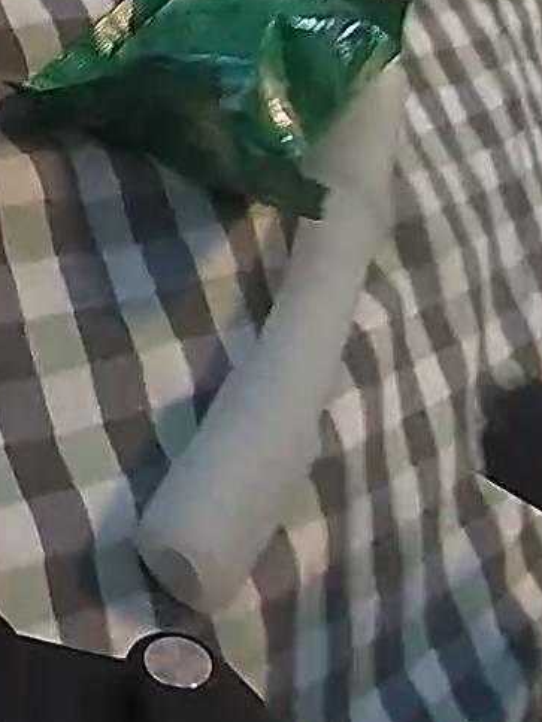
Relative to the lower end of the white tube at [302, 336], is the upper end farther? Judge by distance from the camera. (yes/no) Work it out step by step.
Ends: upper [386, 59]; lower [178, 598]
Axis, lower to upper (right, down, forward): x=0.33, y=-0.74, z=0.59
Result: yes
